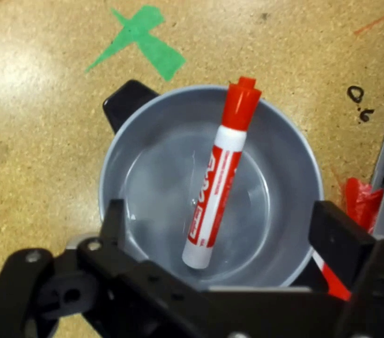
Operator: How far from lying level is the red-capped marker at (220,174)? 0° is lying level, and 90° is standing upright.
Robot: 30 degrees
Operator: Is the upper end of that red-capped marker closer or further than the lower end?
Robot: Closer
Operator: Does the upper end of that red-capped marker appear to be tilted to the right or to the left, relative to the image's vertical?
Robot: To the right
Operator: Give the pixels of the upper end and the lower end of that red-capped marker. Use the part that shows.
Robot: (249,78) and (192,268)
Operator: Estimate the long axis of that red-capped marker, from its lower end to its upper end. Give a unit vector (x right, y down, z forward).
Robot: [0.24, -0.92, -0.30]
